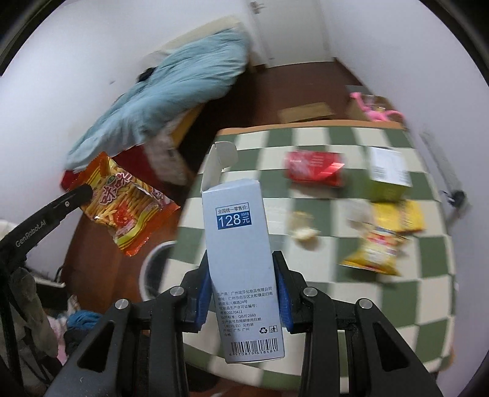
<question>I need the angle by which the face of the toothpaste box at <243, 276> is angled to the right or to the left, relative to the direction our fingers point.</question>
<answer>To the left by 8 deg</answer>
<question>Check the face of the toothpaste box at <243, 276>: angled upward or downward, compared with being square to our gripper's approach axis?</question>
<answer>Upward</answer>
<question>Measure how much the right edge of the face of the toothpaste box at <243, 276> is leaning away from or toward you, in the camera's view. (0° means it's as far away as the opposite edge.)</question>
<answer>Toward me by 6 deg</answer>
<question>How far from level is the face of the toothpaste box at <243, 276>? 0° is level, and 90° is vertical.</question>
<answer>23 deg</answer>
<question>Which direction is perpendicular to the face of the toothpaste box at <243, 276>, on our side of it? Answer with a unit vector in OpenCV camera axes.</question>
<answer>[-0.11, -0.28, -0.95]</answer>
